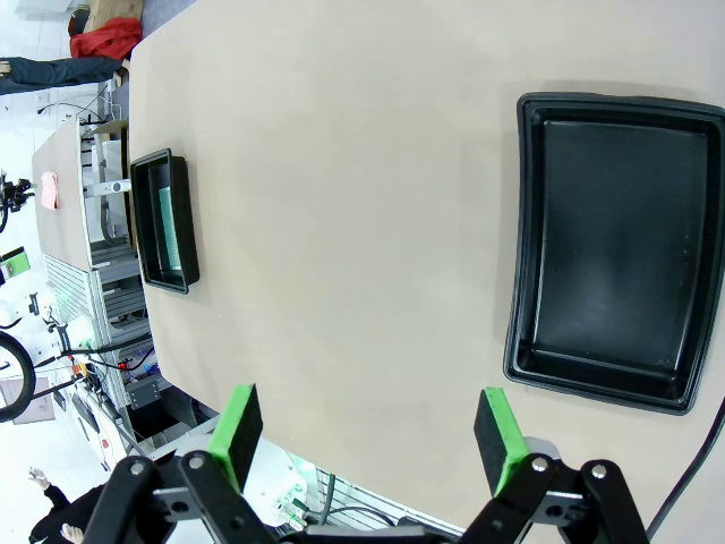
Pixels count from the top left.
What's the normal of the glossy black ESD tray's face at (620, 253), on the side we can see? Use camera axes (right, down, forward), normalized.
[-0.57, 0.20, -0.80]

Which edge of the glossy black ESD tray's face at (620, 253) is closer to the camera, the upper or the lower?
upper

